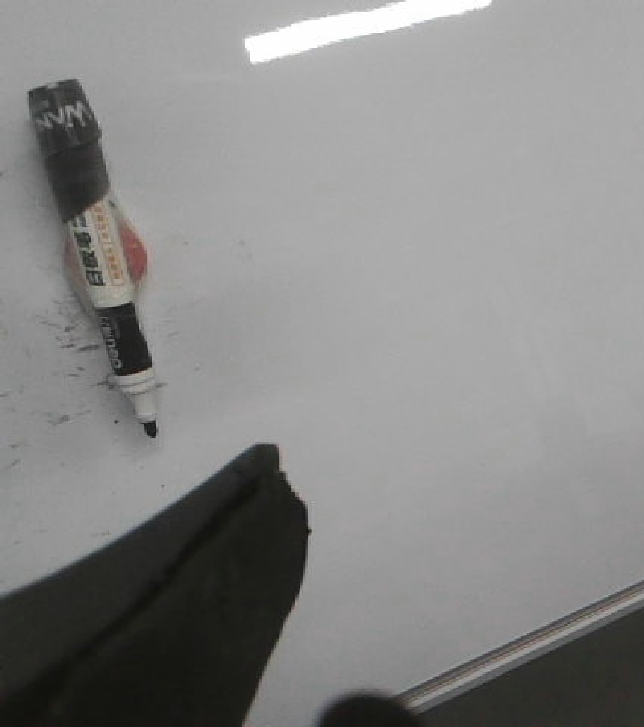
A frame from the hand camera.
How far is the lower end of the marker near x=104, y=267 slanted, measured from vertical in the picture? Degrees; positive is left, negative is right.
-15
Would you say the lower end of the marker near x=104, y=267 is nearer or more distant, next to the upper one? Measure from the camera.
More distant
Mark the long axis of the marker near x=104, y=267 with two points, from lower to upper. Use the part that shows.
x=151, y=437 and x=53, y=81
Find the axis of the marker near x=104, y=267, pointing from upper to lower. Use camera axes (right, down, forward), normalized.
[0.17, 0.92, 0.35]
